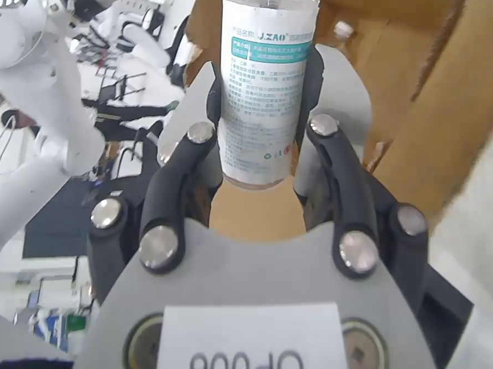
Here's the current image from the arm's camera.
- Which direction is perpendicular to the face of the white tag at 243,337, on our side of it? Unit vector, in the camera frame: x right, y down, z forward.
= (-0.03, -0.50, -0.87)
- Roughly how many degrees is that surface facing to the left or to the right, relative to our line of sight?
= 2 deg to the left
